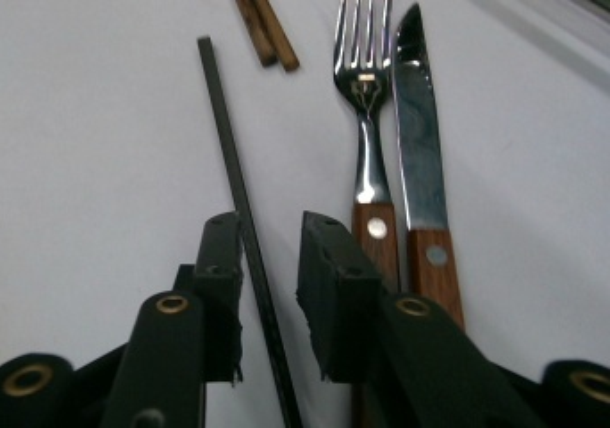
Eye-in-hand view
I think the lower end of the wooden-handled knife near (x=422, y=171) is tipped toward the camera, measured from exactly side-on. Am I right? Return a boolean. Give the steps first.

Ends: lower (x=438, y=328); upper (x=405, y=9)
Axis, upper to lower (right, down, forward): [-0.04, 0.90, -0.44]
Result: True

